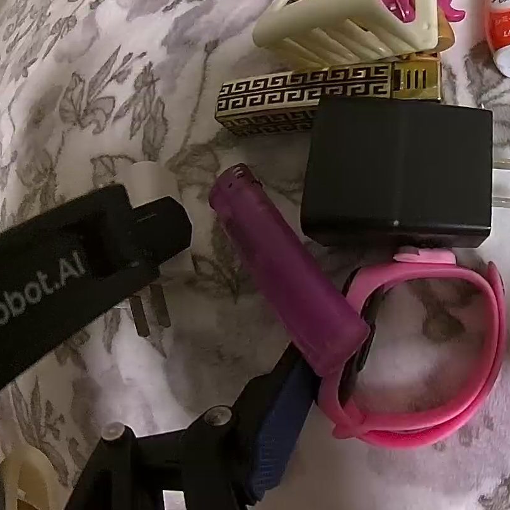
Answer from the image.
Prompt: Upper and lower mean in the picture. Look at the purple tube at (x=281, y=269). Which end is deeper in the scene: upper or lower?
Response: Upper

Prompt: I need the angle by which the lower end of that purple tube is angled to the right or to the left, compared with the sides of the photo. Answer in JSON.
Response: {"direction": "right", "degrees": 34}

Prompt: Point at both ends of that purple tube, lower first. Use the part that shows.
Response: (x=348, y=362) and (x=222, y=172)

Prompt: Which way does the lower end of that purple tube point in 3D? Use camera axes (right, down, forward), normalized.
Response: (0.42, 0.67, -0.62)

